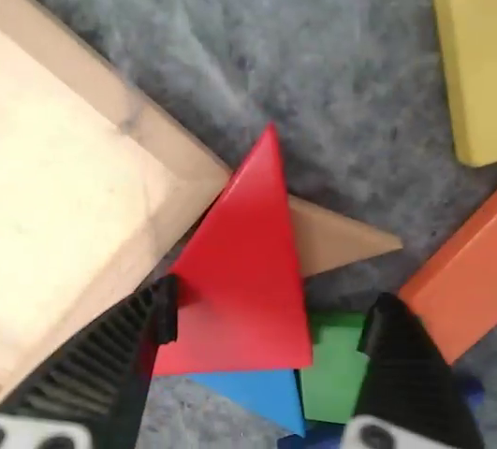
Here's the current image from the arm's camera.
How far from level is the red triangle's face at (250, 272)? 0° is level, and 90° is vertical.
12 deg
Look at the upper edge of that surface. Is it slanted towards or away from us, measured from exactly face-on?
towards
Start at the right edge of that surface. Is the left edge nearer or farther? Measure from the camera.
farther
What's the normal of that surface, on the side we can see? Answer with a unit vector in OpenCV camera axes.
[-0.12, 0.43, -0.89]
